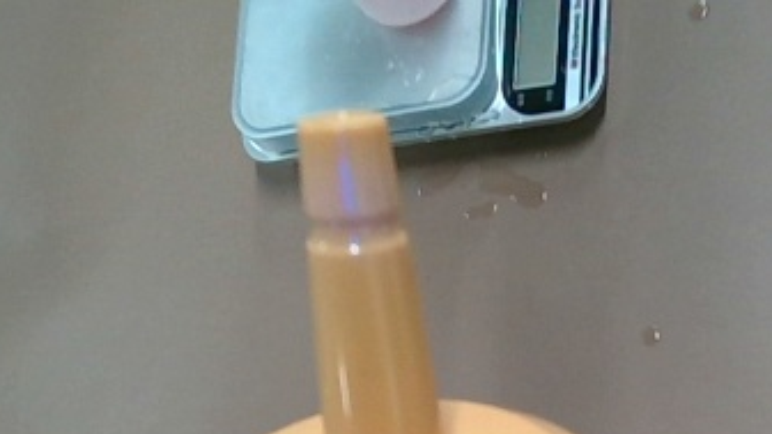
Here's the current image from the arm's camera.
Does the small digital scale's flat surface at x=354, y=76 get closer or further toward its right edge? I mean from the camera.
Closer.
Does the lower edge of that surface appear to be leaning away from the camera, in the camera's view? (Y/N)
N
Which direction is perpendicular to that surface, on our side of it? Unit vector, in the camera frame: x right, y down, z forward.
x=-0.45, y=-0.38, z=-0.81
